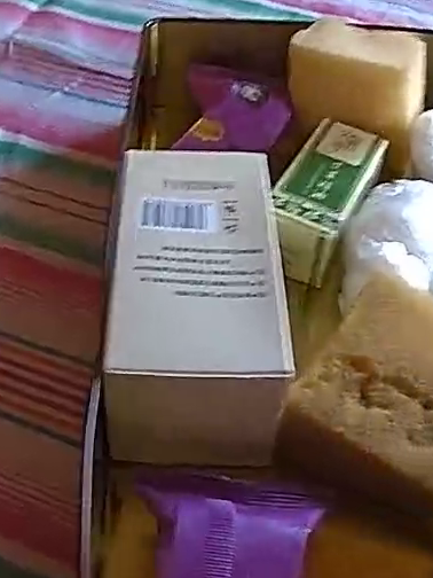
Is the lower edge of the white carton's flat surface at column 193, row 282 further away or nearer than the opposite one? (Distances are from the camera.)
nearer

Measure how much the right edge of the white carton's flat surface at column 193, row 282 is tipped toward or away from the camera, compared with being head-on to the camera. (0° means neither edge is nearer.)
4° away

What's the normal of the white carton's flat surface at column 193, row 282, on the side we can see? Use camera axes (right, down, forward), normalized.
x=0.07, y=-0.65, z=-0.76

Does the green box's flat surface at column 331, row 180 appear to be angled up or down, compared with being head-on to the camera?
up

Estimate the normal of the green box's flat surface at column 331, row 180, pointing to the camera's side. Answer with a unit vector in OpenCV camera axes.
x=0.05, y=-0.65, z=-0.76

